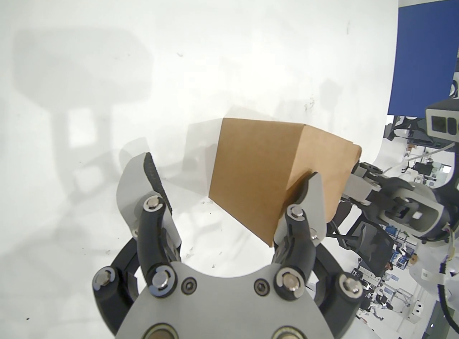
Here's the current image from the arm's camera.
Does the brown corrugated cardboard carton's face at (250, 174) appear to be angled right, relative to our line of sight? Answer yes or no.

no

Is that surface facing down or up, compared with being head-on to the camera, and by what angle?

down by 1 degree

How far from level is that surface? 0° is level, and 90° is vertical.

90 degrees

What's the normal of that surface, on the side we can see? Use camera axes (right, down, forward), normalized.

(-0.77, 0.00, -0.64)

